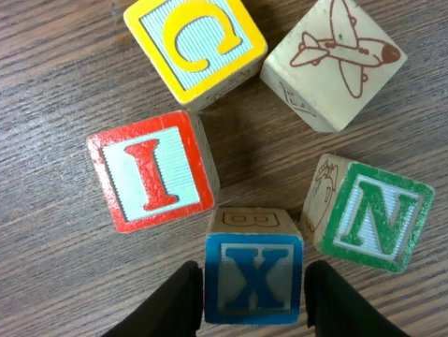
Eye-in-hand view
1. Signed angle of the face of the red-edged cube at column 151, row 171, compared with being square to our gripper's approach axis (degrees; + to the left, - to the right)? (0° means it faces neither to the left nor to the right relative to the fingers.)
-4
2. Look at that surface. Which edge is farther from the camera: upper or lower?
Lower
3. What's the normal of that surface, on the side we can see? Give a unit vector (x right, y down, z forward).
x=-0.04, y=0.14, z=-0.99
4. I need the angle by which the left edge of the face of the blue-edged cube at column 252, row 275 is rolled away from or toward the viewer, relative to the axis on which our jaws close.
Toward by 4 deg
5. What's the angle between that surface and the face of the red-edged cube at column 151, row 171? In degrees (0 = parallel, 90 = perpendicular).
3 deg
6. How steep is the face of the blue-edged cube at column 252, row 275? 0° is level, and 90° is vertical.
2 deg
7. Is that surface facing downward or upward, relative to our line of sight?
Down
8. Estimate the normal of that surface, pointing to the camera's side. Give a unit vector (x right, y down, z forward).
x=-0.04, y=0.08, z=-1.00
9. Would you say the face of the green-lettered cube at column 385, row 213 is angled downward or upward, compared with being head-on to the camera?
Down
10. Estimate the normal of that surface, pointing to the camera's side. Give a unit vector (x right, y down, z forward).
x=-0.06, y=0.14, z=-0.99
